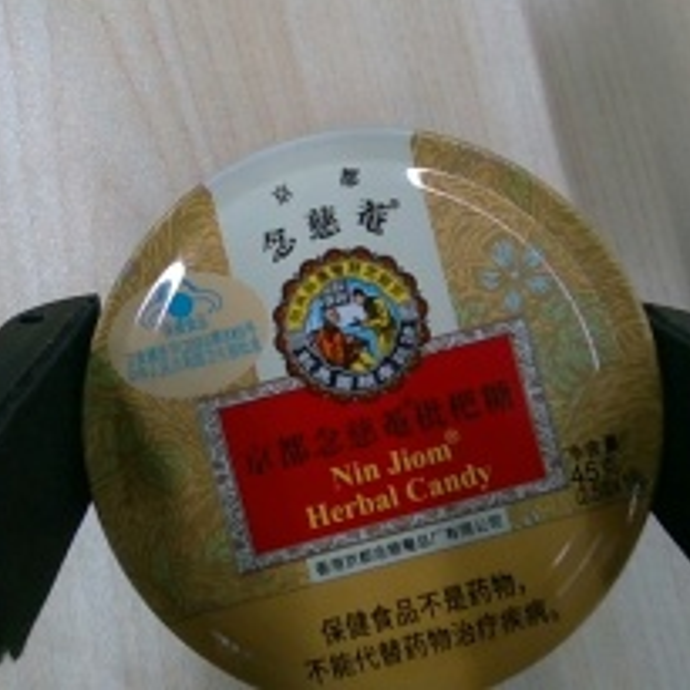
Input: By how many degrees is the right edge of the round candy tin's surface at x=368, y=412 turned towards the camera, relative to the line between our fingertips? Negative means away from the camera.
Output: 0
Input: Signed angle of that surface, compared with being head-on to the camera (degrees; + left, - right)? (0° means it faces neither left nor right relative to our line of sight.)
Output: -7
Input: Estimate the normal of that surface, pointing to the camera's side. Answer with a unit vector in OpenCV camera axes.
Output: x=0.09, y=0.04, z=-0.99
